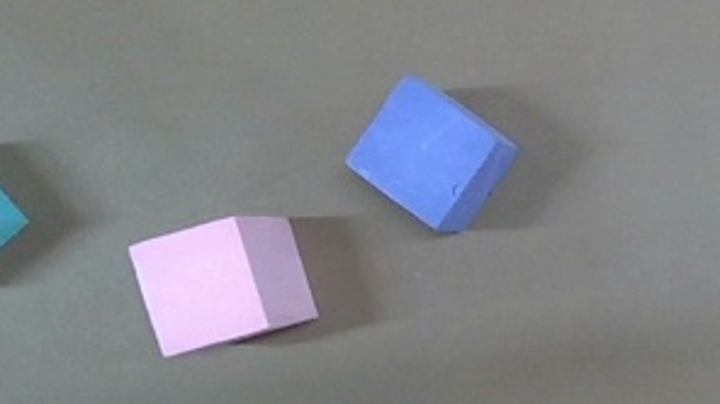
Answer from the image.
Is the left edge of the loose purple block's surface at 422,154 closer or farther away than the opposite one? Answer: Farther away
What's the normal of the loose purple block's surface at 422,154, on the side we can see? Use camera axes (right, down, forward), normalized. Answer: (-0.37, 0.02, -0.93)
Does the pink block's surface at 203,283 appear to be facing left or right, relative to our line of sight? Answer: Left
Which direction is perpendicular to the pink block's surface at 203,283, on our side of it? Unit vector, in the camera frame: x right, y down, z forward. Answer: (-0.40, -0.01, -0.92)
